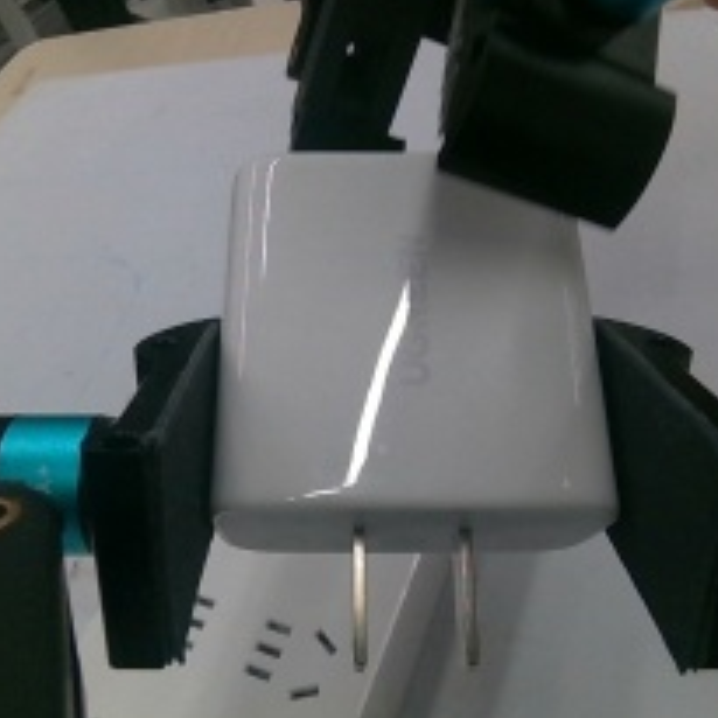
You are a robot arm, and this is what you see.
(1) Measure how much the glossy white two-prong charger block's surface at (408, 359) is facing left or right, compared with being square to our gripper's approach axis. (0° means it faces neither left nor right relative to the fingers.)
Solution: 1° left.
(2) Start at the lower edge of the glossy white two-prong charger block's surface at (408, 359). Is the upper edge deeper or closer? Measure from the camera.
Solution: Deeper.
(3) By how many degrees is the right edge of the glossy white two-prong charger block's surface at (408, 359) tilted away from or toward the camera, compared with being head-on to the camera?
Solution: 5° away.
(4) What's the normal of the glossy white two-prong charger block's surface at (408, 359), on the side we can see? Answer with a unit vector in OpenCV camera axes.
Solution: (0.02, -0.42, -0.91)
